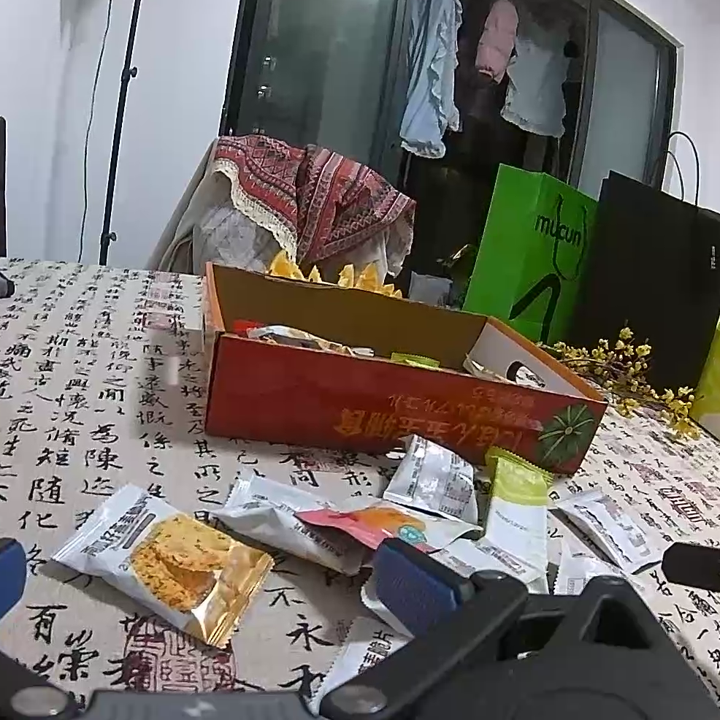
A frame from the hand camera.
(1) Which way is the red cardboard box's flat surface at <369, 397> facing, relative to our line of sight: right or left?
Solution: Right
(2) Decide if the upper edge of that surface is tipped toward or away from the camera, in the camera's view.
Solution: Toward the camera
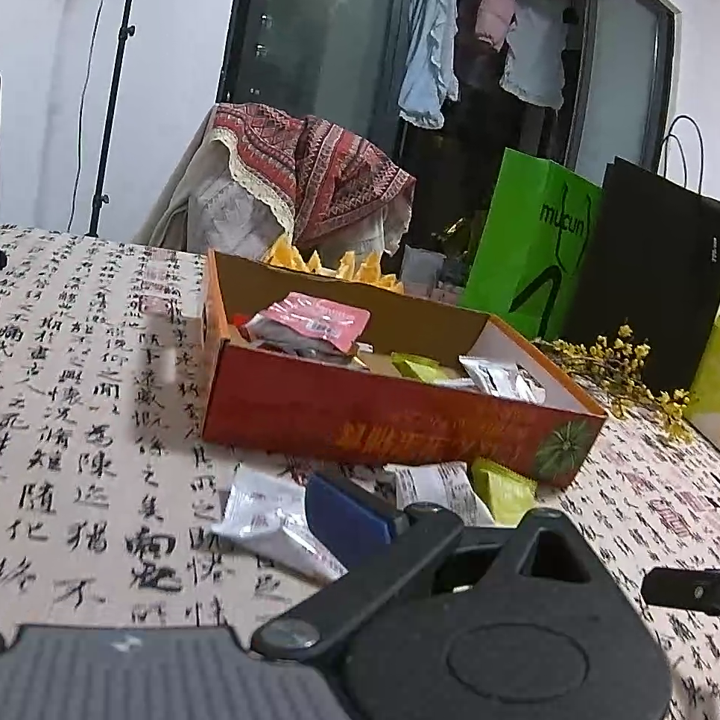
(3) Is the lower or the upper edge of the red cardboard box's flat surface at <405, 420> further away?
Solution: The lower edge
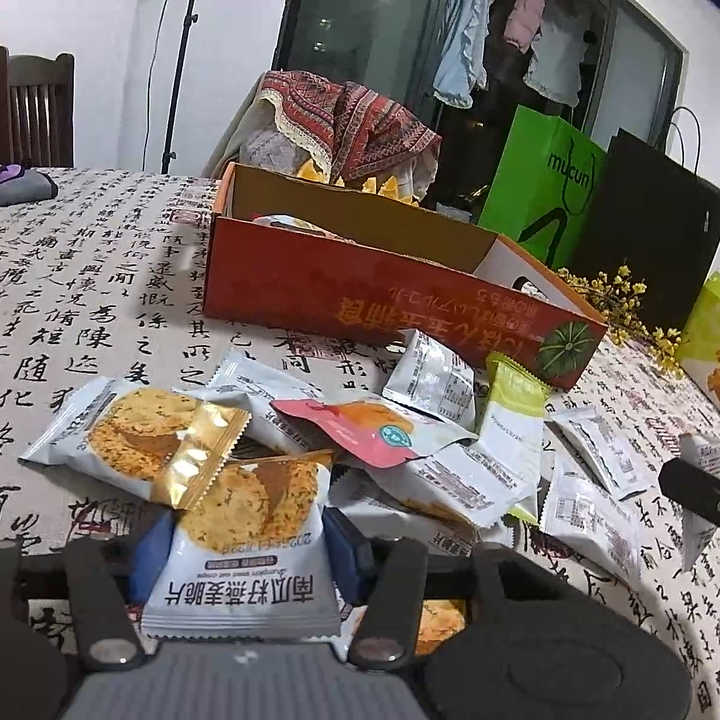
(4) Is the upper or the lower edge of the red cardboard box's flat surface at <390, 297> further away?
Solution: The lower edge
